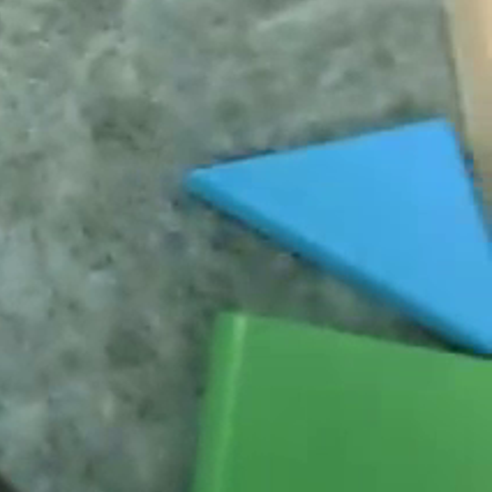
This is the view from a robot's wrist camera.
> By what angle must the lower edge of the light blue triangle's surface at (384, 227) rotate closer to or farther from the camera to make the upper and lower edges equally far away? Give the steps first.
Normal (right, down, forward): x=0.21, y=-0.07, z=-0.97
Result: Turn it farther from the camera by 6°
